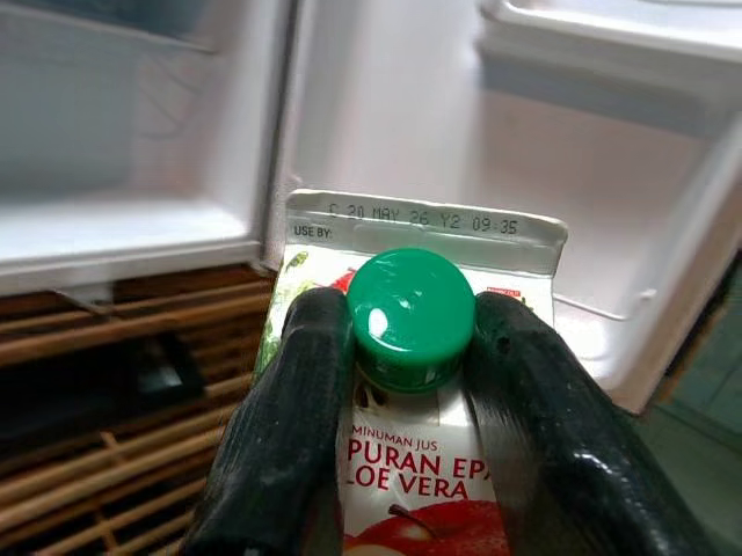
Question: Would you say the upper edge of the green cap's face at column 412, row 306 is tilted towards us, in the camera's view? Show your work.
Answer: Normal (right, down, forward): x=0.05, y=-0.63, z=-0.78
Result: Nope

